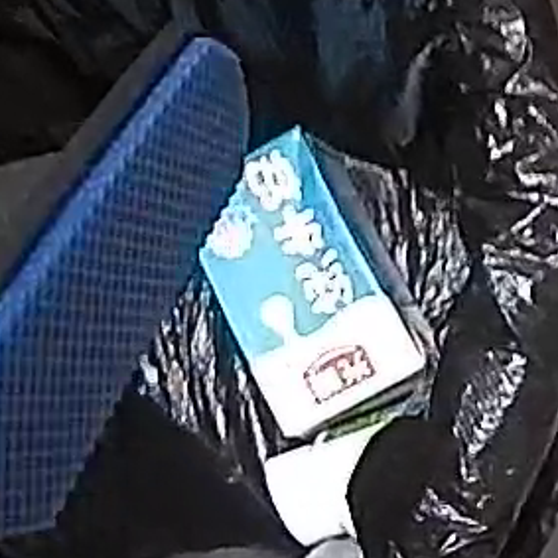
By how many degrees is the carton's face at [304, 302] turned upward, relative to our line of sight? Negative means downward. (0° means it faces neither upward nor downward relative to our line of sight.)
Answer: 5
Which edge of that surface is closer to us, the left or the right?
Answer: Right.
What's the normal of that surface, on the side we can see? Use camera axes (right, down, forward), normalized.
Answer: [-0.38, -0.10, -0.92]
